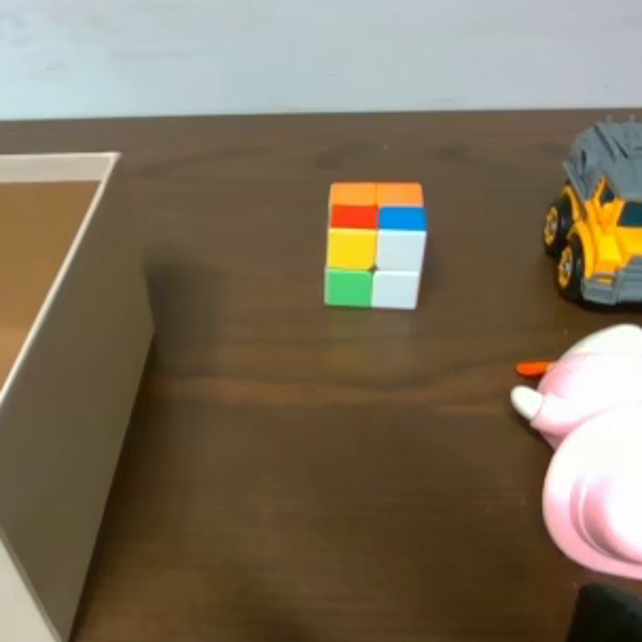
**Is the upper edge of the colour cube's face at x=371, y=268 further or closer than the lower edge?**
Closer.

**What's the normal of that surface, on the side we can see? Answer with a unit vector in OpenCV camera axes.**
x=-0.08, y=0.62, z=-0.78

